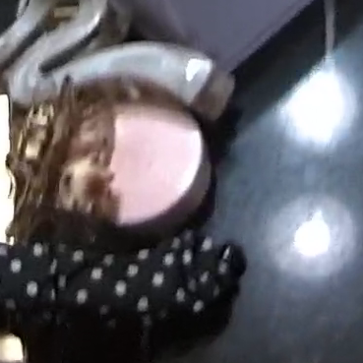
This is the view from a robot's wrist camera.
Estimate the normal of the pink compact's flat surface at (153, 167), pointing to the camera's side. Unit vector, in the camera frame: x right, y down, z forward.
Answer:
(-0.24, -0.35, -0.91)
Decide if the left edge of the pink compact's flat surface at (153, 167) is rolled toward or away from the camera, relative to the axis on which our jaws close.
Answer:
away
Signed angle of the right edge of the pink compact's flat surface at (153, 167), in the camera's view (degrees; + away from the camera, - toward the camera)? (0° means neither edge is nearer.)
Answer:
-17
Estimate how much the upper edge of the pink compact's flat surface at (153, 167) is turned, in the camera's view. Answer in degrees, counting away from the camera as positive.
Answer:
23
